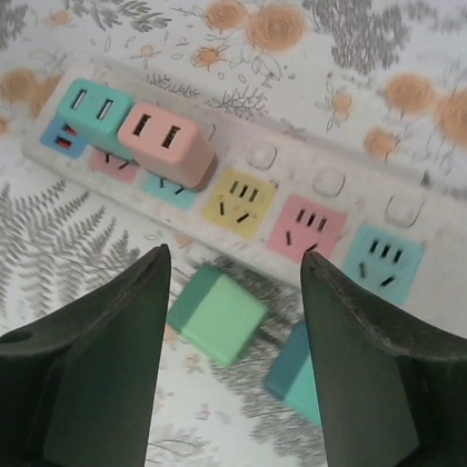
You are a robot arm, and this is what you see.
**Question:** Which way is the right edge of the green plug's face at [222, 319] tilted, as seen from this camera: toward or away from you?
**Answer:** toward me

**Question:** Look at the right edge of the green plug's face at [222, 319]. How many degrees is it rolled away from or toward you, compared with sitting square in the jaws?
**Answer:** 9 degrees toward me

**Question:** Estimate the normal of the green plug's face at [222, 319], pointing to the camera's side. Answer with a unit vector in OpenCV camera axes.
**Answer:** (-0.17, -0.22, -0.96)

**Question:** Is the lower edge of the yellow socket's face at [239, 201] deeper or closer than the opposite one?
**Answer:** closer

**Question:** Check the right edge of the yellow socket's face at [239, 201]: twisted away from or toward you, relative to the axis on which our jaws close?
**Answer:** toward me

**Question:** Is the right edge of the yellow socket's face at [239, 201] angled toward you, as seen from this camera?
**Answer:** yep

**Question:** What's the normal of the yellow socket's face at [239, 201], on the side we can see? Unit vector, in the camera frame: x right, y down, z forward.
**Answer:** (-0.20, -0.23, -0.95)

